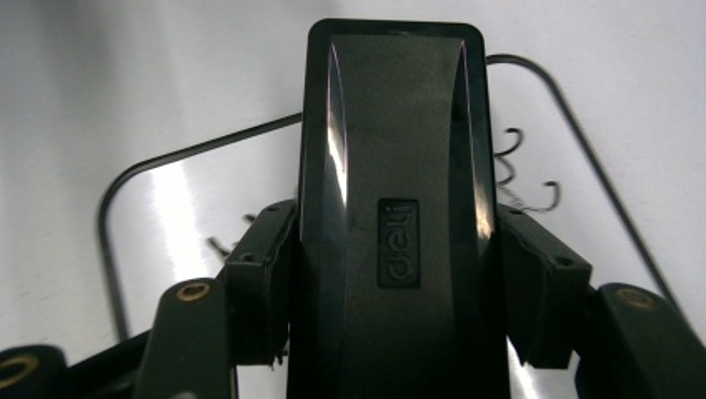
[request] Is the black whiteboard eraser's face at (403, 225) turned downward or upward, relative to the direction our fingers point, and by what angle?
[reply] 29° up.
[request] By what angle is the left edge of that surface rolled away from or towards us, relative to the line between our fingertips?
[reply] 1° away.
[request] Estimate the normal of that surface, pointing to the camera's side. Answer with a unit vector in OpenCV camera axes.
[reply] [-0.01, -0.20, -0.98]
